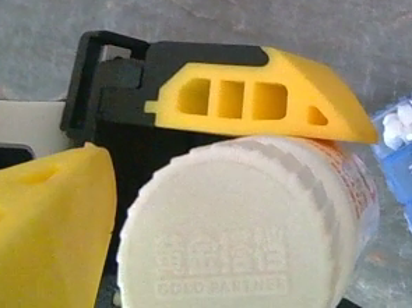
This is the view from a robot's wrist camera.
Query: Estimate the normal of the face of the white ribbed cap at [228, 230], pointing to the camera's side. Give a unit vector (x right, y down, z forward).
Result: x=-0.26, y=0.08, z=-0.96
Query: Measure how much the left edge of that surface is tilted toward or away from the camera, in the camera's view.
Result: Away by 13°
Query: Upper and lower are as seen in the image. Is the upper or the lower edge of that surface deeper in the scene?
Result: Lower
